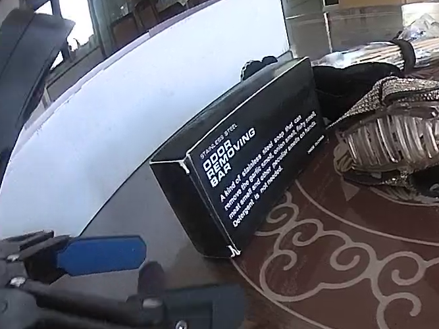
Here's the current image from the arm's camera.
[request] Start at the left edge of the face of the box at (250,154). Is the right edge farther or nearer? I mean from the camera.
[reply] farther
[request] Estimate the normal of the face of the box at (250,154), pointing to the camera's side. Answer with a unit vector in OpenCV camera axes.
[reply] (0.68, -0.02, -0.74)
